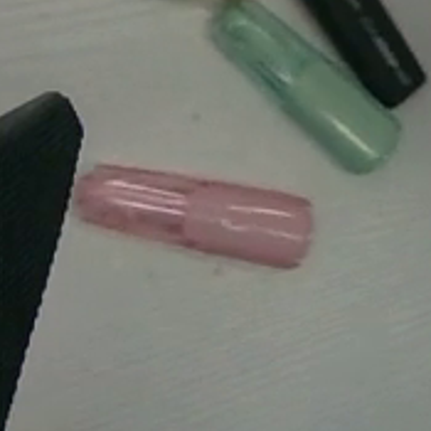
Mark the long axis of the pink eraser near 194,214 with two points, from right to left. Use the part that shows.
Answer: 311,237 and 73,190
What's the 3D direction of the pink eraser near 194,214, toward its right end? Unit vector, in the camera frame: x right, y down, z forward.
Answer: [0.95, 0.21, 0.22]
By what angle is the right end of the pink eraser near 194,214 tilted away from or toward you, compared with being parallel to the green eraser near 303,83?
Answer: away from me by 3 degrees
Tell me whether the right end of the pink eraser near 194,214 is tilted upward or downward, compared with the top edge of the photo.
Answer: downward
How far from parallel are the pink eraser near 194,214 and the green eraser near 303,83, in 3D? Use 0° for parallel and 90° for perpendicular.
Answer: 30 degrees
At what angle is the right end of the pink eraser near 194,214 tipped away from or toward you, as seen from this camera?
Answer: away from me by 12 degrees
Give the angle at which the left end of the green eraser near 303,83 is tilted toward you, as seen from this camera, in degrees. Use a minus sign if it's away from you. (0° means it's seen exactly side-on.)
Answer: 8
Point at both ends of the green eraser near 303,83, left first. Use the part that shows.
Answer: 222,4 and 384,162
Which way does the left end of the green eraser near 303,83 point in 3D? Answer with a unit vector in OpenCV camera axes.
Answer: [-0.72, -0.67, -0.17]
